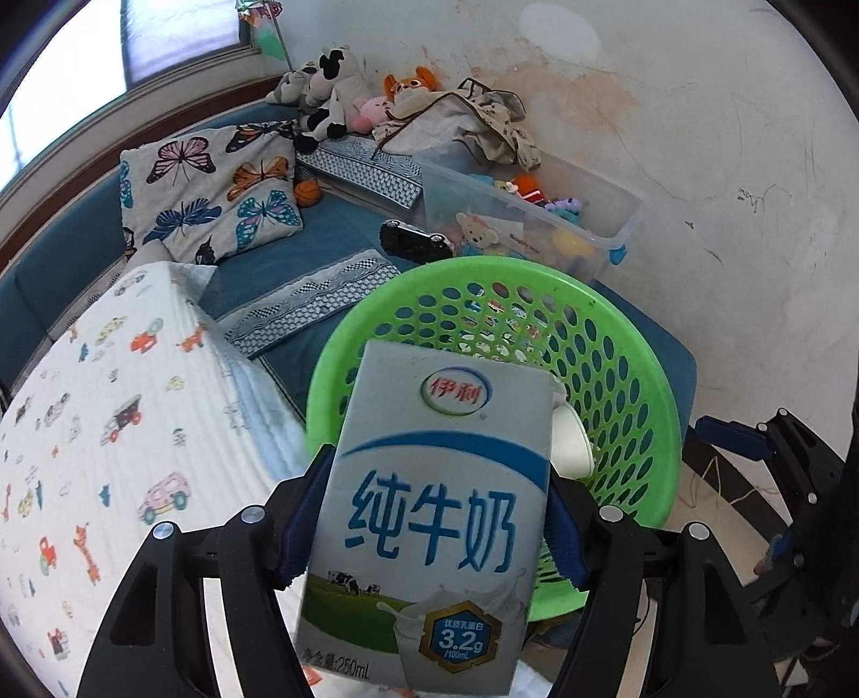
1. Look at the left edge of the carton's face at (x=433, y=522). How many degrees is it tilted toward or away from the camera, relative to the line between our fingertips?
2 degrees toward the camera.
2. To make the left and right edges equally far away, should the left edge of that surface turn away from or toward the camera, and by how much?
Turn it 4 degrees away from the camera.
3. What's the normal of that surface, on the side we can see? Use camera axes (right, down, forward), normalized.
(0.06, -0.55, -0.83)
